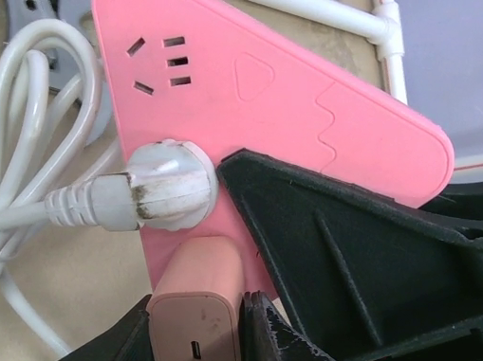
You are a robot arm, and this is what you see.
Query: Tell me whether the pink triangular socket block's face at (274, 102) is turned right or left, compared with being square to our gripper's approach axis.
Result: left
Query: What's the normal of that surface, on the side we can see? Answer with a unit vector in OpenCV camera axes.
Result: x=-0.17, y=0.21, z=-0.96
